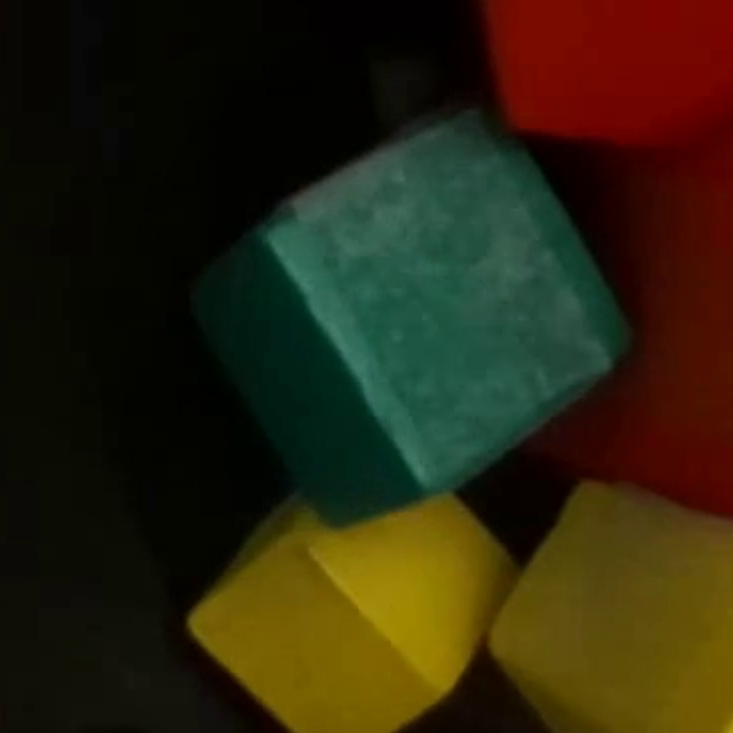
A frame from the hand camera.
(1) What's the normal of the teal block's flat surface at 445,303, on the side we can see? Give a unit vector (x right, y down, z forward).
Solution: (0.43, -0.13, -0.90)
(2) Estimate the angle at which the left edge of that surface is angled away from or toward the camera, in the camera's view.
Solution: 29 degrees toward the camera
